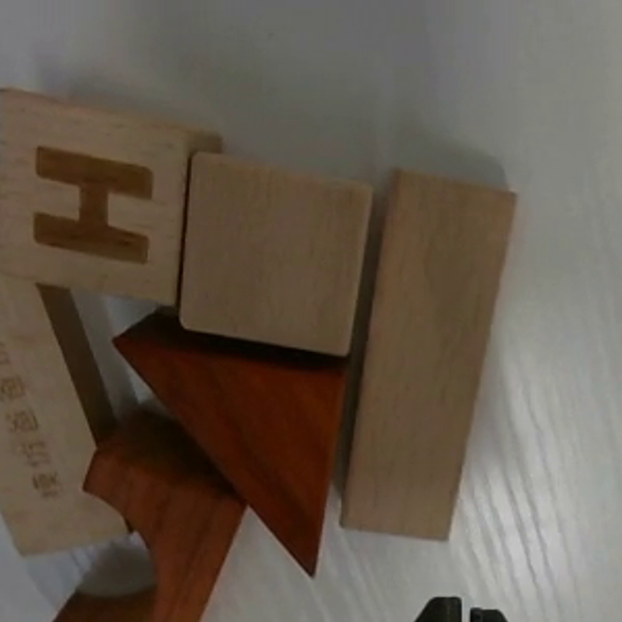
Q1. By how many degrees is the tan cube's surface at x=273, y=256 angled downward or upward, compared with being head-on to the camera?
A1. Downward by 6°

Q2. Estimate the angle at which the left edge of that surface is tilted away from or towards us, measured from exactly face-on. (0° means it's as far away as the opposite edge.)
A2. Away from us by 6°

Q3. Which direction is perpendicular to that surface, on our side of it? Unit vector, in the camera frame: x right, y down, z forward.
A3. x=-0.07, y=0.16, z=-0.98

